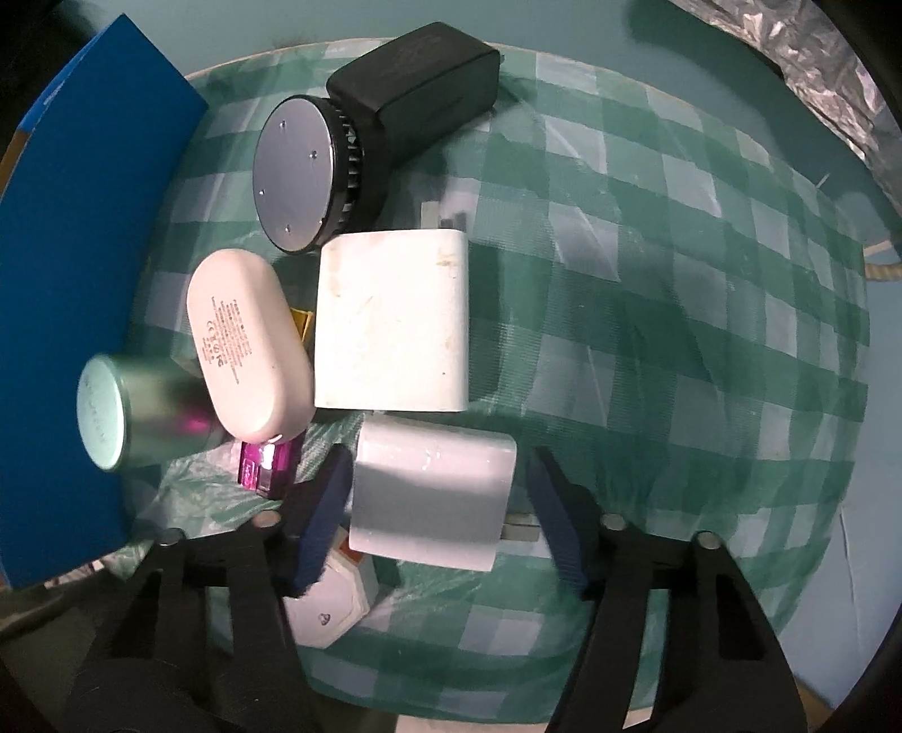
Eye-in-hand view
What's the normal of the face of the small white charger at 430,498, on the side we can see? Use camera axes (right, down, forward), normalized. [-0.01, -0.02, -1.00]
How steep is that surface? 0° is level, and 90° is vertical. 1 deg
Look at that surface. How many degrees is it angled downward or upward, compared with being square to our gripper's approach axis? 16 deg up
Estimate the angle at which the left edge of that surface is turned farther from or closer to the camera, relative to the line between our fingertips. 3 deg farther
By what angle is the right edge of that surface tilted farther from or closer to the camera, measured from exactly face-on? 4 deg closer
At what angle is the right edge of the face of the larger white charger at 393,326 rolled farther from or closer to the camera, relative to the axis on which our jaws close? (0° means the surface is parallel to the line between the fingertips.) 4 deg closer
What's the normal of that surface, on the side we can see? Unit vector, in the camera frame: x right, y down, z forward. [-0.02, 0.00, -1.00]
